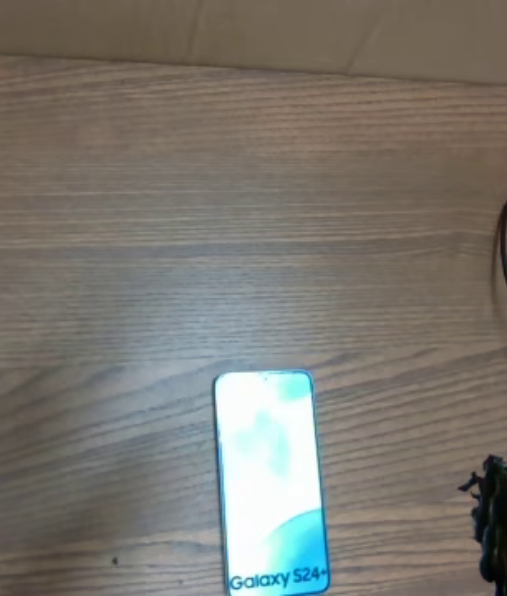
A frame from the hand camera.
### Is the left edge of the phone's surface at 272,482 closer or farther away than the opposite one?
closer

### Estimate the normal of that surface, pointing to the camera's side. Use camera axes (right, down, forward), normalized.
(0.23, -0.21, -0.95)

